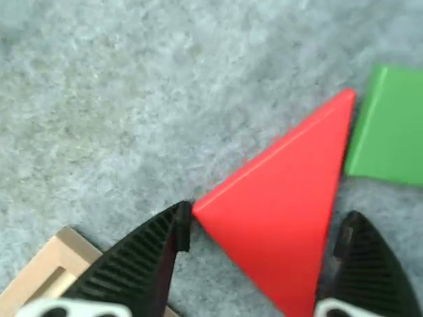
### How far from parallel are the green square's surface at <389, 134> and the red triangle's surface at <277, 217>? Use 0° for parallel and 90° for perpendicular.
4 degrees

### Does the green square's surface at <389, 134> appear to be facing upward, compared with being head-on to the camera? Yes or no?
No

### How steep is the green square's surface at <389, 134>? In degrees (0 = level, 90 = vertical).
3 degrees

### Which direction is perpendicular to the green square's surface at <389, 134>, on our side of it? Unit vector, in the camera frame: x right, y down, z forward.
x=-0.06, y=0.29, z=-0.96

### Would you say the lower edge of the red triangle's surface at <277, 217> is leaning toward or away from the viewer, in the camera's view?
Away from the viewer

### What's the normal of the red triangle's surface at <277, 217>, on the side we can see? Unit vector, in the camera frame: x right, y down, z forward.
x=-0.11, y=0.32, z=-0.94

